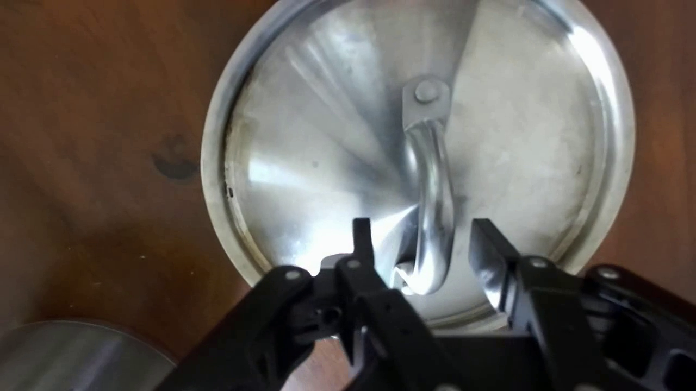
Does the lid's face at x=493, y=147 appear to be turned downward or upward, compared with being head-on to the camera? Down.
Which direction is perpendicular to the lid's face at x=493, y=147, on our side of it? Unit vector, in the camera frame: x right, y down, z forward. [-0.02, 0.42, -0.91]
